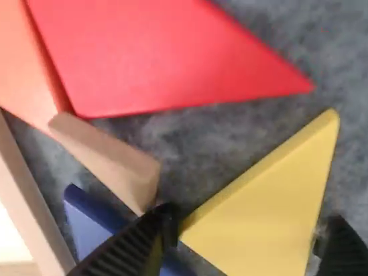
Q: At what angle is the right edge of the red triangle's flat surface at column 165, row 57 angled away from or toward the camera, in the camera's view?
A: 12 deg toward
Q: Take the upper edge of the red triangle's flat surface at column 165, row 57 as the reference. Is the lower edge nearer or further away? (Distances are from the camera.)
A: Further away
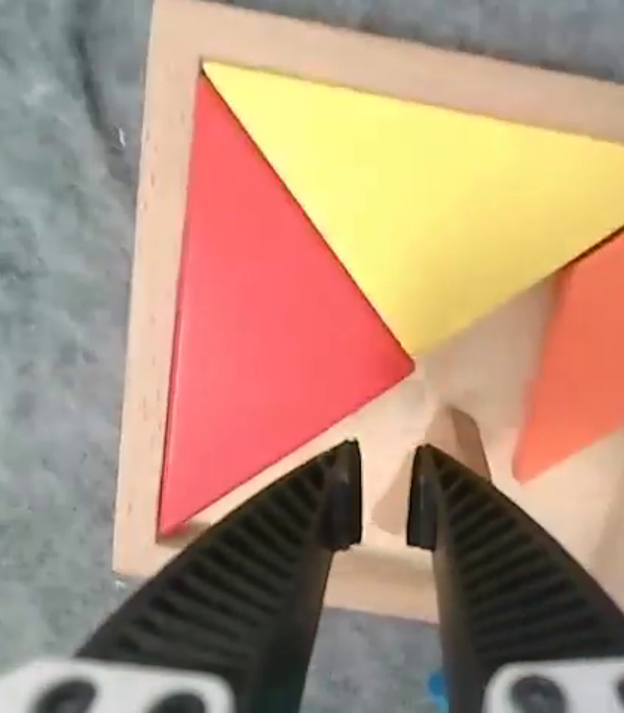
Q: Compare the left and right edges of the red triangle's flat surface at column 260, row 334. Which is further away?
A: Left
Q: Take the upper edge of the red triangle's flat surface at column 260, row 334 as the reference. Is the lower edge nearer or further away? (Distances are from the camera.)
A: Further away
